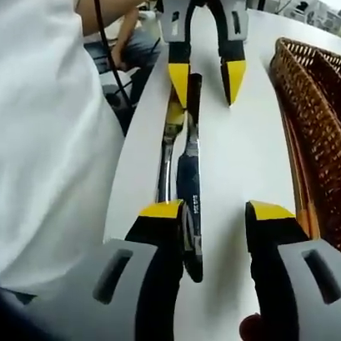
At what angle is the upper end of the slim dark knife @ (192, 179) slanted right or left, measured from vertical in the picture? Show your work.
Ends: upper (193, 73); lower (195, 282)
Result: Left by 1°.

